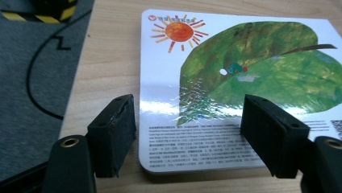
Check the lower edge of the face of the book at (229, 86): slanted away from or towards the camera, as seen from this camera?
Towards.
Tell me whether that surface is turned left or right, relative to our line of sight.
Right.
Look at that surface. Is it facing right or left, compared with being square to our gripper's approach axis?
Right.
